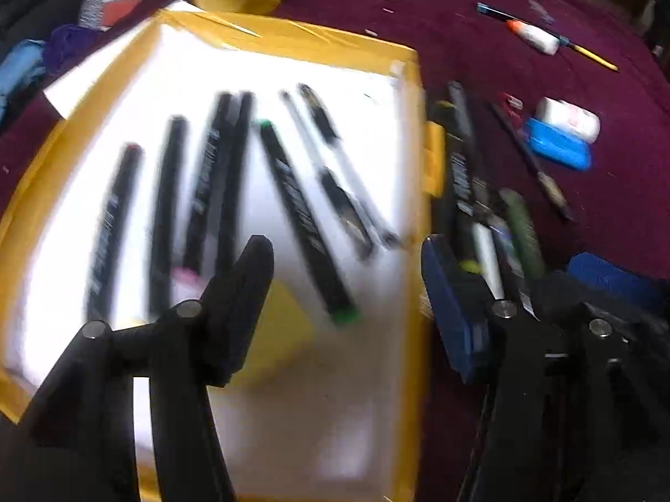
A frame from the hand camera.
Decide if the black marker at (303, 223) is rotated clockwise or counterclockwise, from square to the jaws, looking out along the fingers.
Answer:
CCW
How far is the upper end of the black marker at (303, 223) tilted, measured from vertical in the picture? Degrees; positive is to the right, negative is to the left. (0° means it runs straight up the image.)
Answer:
-22
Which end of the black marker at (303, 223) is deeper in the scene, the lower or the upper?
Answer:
upper
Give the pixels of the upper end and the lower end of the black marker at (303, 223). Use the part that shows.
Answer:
(263, 120) and (347, 323)
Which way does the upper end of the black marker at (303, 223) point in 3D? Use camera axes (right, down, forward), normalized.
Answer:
x=-0.39, y=-0.89, z=0.25
